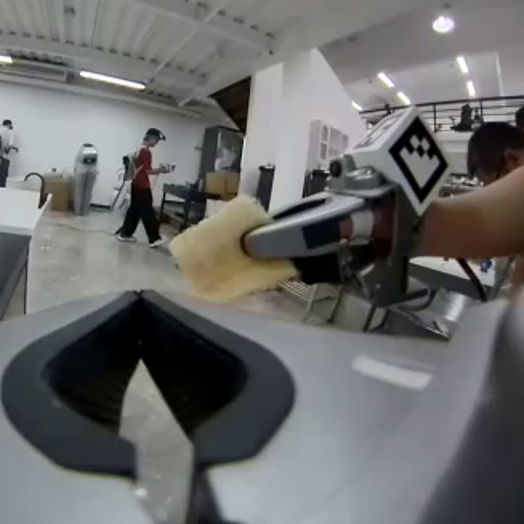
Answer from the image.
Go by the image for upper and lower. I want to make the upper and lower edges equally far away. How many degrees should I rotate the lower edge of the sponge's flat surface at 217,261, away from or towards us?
Turn it 7° towards us.

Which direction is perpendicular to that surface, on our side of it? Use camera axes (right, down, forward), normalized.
x=0.26, y=0.12, z=-0.96

